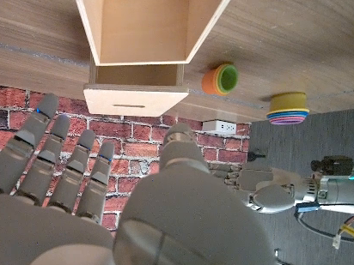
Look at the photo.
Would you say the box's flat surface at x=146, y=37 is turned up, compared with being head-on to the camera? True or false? true
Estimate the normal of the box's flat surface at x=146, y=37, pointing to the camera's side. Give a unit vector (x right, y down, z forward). x=0.22, y=-0.14, z=-0.97
